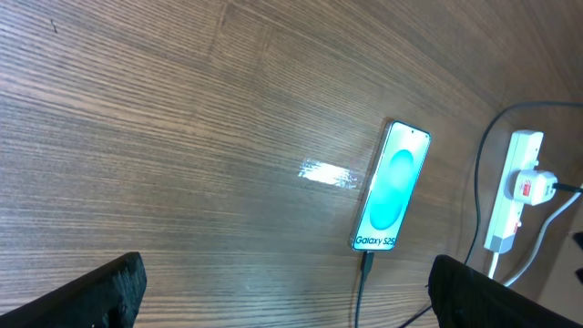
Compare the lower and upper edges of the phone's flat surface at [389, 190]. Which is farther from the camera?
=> Lower
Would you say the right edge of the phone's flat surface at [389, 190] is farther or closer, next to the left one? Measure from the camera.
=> Farther
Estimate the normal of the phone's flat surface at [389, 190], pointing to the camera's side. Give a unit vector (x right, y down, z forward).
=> x=0.46, y=0.24, z=-0.85
